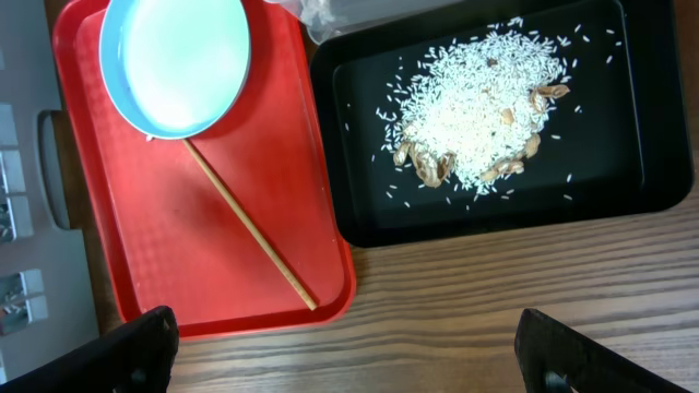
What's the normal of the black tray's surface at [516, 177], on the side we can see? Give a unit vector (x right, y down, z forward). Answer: x=-0.24, y=0.10, z=-0.97
